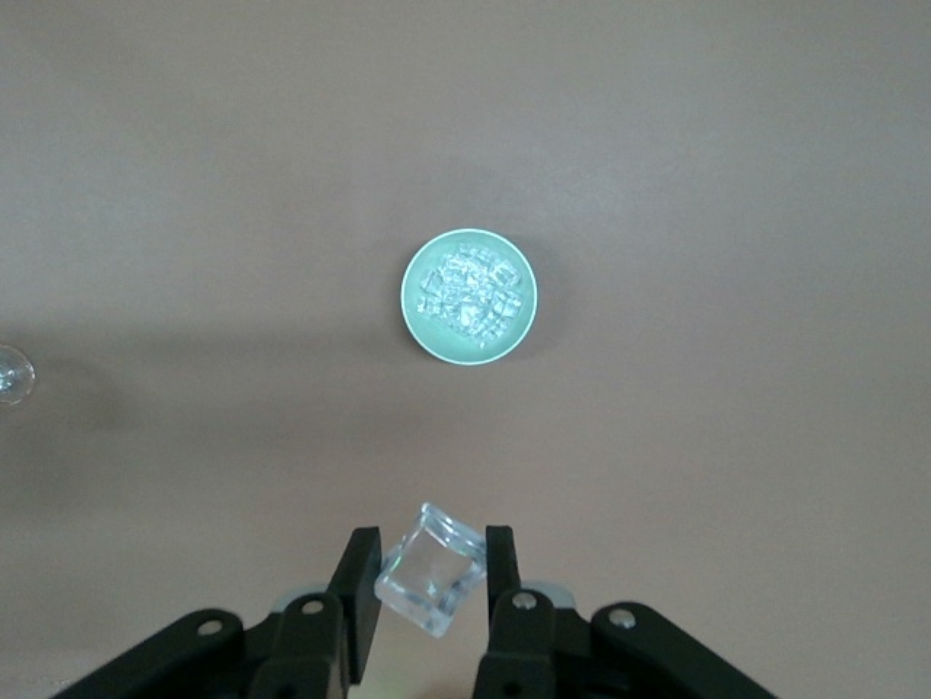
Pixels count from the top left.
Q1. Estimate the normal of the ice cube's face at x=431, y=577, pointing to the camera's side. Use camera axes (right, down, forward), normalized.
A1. x=0.19, y=-0.47, z=-0.86

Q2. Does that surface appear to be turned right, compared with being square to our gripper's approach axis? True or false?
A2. true

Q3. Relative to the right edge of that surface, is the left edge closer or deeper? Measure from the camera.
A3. closer

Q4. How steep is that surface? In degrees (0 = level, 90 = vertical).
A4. 40 degrees

